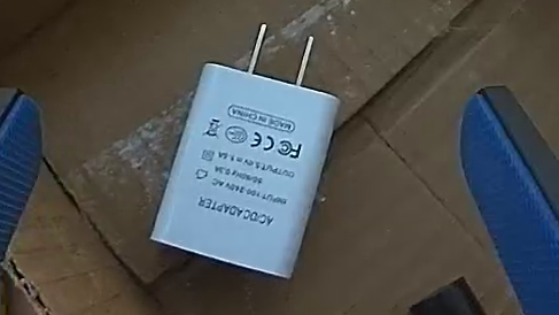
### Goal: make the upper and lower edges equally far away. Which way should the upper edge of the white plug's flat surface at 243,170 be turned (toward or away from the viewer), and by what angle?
Turn it toward the viewer by 7 deg

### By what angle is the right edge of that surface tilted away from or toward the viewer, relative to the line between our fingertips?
Toward the viewer by 1 deg

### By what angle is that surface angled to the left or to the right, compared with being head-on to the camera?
0 deg

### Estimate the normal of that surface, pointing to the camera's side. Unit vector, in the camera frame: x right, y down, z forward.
(0.04, -0.14, -0.99)

